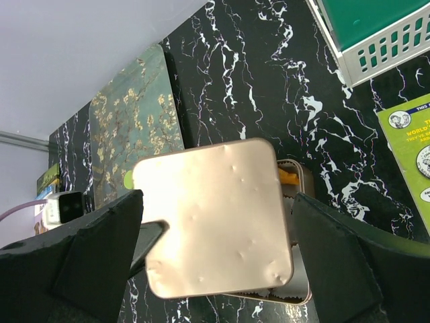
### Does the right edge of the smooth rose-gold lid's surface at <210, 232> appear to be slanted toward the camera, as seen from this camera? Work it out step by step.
Normal (right, down, forward): [-0.24, -0.01, -0.97]
Result: Yes

